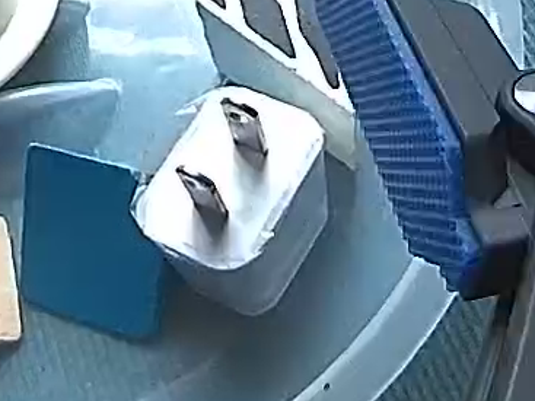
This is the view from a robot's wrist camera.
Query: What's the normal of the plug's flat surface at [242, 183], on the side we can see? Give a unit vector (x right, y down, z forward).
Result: (-0.05, -0.25, -0.97)
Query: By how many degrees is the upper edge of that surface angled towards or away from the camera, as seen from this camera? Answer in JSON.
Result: {"direction": "away", "degrees": 15}
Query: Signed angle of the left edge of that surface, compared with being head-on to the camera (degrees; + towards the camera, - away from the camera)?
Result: -5
